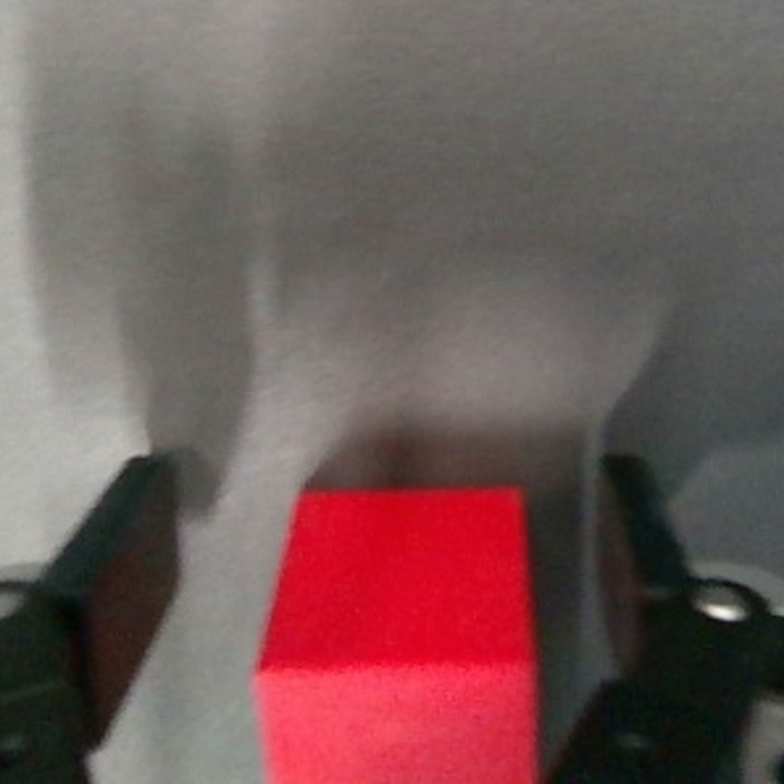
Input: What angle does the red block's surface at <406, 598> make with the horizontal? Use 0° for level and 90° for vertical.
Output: 90°
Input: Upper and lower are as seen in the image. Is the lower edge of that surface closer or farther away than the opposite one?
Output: closer
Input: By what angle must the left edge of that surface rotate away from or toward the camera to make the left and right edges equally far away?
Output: turn it toward the camera by 9°
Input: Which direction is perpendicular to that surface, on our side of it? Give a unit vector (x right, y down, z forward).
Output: [-0.11, -0.85, -0.52]
